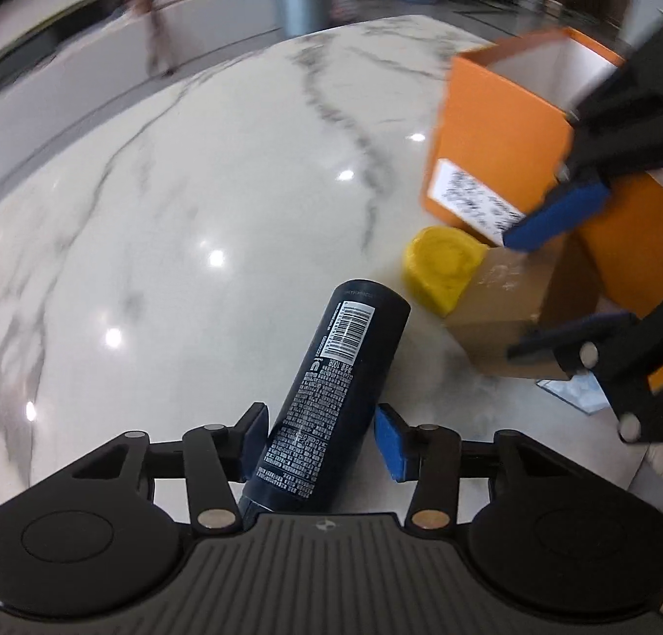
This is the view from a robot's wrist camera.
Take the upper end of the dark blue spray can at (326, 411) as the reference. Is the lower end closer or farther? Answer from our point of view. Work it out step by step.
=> Ends: lower (267, 536); upper (382, 285)
Axis, upper to lower (right, down, forward): (-0.40, 0.84, -0.37)
Result: Closer.
